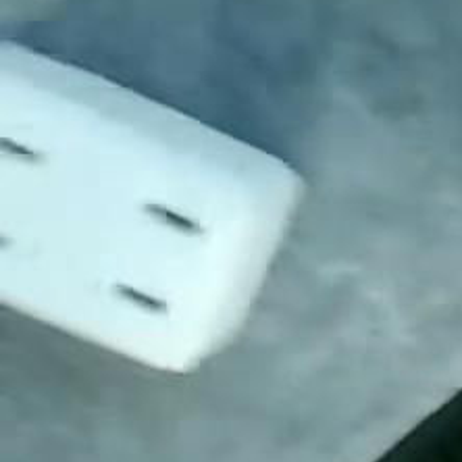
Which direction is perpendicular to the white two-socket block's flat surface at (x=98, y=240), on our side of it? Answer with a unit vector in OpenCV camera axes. x=-0.29, y=0.26, z=-0.92
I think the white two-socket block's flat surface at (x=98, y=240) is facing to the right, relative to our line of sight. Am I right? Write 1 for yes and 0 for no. 0
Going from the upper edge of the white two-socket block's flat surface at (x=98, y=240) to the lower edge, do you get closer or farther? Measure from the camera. farther
